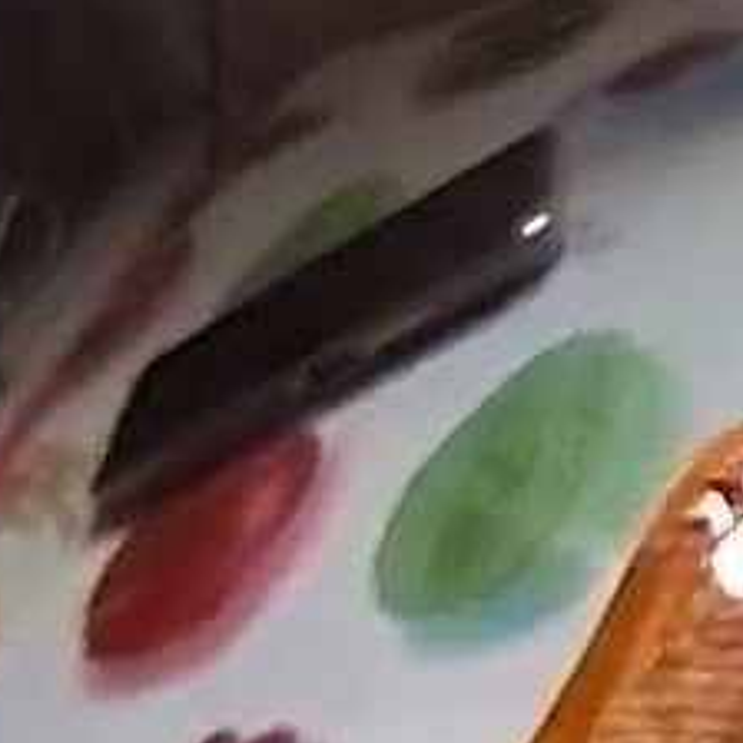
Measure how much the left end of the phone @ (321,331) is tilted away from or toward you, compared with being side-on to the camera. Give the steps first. Ends: left (74,485); right (575,184)
Axis, right to left (right, down, forward): (-0.81, 0.45, 0.38)
Result: 23° away from me
